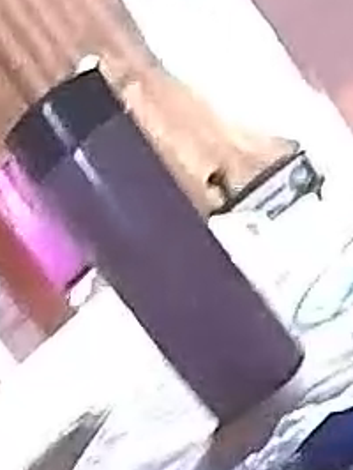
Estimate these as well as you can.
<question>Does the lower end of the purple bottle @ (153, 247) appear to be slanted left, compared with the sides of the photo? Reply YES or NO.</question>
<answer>NO</answer>
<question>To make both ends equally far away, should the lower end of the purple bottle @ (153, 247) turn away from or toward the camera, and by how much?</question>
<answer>Turn it 2 degrees toward the camera</answer>
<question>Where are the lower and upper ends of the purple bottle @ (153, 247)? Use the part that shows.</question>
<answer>(265, 400) and (49, 91)</answer>
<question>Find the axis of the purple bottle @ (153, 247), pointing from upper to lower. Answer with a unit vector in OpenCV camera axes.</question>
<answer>x=0.60, y=0.80, z=0.04</answer>
